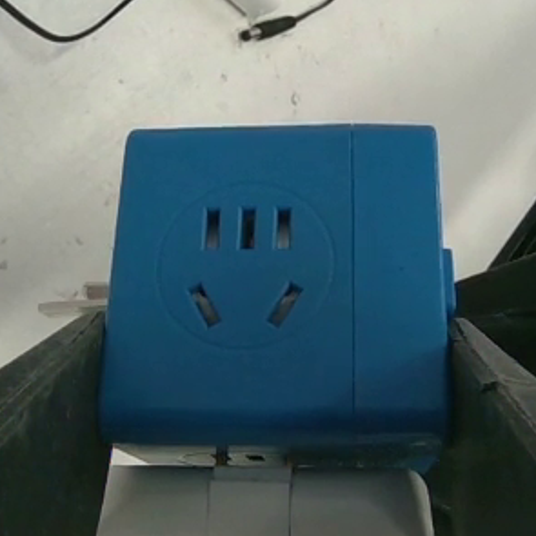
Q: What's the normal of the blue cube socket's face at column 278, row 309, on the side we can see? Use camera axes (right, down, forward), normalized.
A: [-0.11, -0.36, -0.93]
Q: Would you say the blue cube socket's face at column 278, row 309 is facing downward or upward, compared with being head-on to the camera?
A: up
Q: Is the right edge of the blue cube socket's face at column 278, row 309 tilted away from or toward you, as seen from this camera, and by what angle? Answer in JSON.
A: {"direction": "toward", "degrees": 6}
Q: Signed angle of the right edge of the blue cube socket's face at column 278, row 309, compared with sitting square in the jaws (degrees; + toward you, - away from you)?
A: 3
